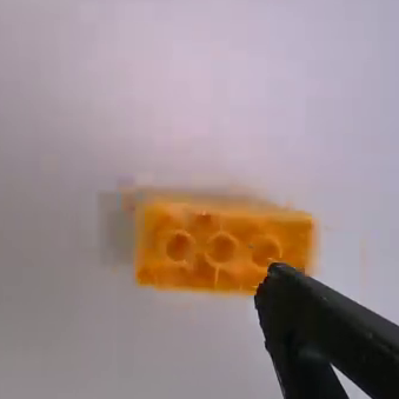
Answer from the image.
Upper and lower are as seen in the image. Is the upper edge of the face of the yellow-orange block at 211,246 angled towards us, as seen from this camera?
yes
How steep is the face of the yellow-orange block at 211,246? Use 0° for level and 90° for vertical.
2 deg
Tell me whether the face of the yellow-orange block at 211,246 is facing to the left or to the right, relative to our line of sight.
right
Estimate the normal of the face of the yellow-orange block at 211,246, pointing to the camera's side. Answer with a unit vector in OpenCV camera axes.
x=0.31, y=0.22, z=-0.92
